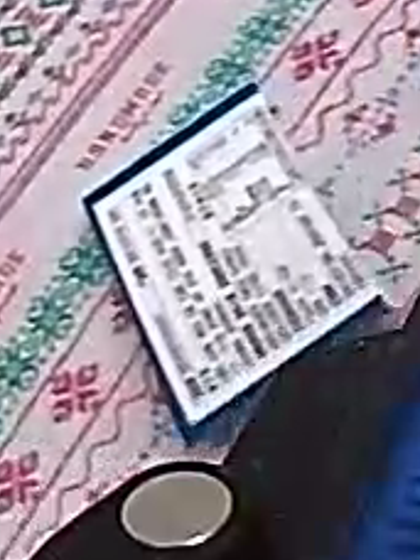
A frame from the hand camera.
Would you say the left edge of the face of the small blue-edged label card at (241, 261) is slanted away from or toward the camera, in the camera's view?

away

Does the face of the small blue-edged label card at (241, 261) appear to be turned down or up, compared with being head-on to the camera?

up

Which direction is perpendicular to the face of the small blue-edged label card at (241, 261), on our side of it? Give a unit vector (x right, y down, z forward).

[-0.48, -0.55, -0.69]

